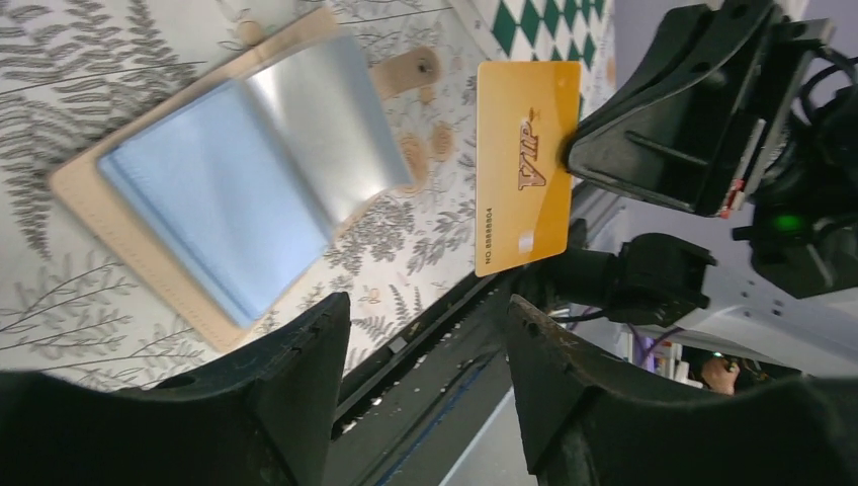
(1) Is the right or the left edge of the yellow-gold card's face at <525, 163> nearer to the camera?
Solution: Left
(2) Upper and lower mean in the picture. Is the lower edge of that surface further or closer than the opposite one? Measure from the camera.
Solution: Further
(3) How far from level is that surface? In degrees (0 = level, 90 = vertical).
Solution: 26°
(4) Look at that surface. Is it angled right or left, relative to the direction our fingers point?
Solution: Right
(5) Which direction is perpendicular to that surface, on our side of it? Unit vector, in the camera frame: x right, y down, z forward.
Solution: x=0.46, y=0.29, z=-0.84
